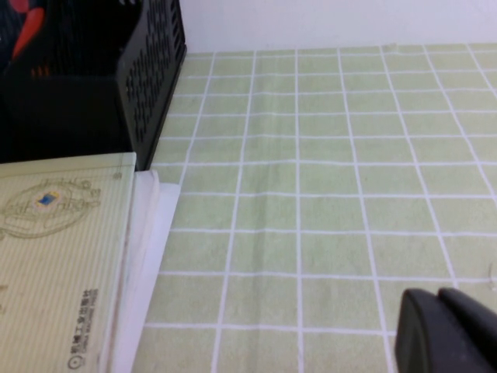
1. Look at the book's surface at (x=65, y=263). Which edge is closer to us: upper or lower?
lower
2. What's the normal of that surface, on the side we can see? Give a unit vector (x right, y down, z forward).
x=-0.02, y=-0.76, z=-0.65
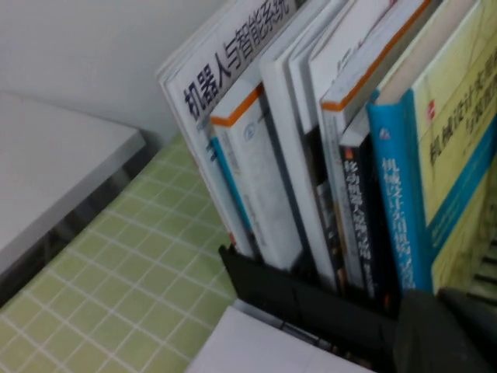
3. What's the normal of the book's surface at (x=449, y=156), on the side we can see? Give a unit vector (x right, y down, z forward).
x=0.74, y=0.24, z=-0.63
